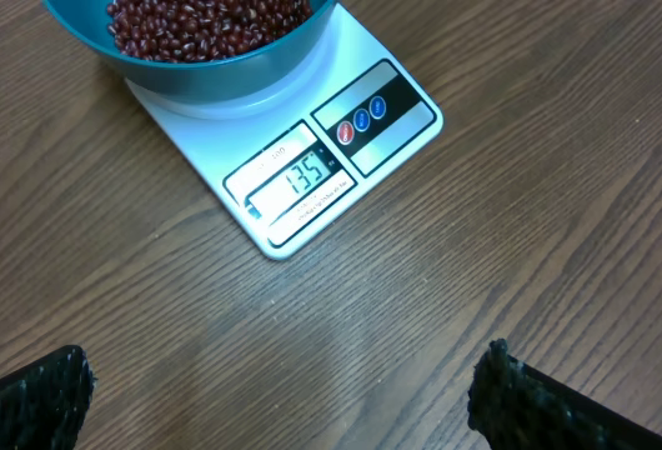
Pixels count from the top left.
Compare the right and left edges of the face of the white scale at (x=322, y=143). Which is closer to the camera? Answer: left
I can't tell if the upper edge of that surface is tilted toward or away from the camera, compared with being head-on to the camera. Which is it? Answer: away
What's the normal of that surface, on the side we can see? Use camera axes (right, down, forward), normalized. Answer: [0.16, -0.16, -0.97]
